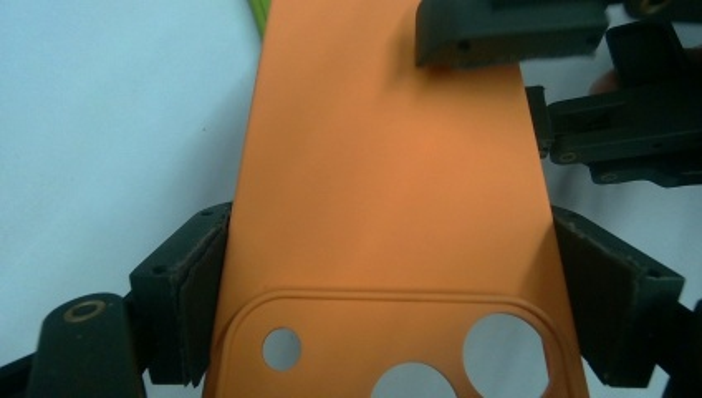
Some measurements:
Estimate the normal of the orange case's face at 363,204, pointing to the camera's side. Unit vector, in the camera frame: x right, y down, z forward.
(-0.01, -0.36, -0.93)
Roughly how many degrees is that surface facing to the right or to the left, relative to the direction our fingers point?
to the left by 1 degree
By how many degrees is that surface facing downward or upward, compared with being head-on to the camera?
upward by 20 degrees
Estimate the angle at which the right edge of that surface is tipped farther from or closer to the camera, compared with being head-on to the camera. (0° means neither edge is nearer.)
farther from the camera by 2 degrees
